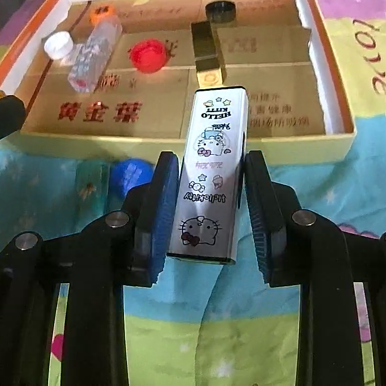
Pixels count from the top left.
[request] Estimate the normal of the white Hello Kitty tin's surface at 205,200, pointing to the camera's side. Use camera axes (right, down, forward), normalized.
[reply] [-0.09, -0.23, -0.97]
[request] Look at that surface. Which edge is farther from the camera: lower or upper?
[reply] Upper
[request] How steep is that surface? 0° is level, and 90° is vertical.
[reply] 11°
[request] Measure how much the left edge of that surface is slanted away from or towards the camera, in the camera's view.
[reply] Away by 3°
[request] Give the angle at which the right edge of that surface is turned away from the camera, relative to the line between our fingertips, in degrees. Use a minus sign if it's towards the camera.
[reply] -2
